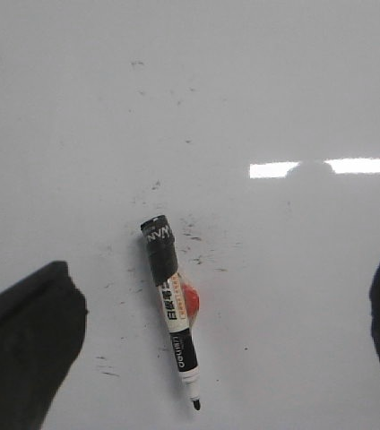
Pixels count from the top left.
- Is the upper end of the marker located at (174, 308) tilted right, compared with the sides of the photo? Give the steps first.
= Ends: upper (154, 216); lower (196, 410)
Result: nope
